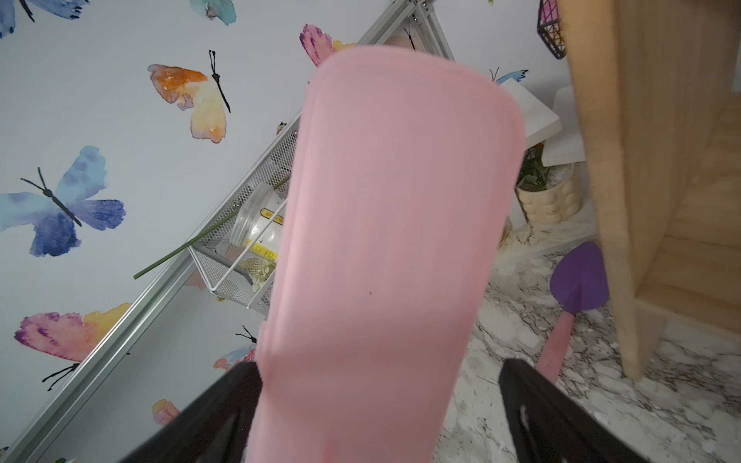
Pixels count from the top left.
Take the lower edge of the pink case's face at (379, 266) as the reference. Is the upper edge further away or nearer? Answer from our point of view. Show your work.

Normal (right, down, forward): [0.05, 0.22, -0.97]
Result: Nearer

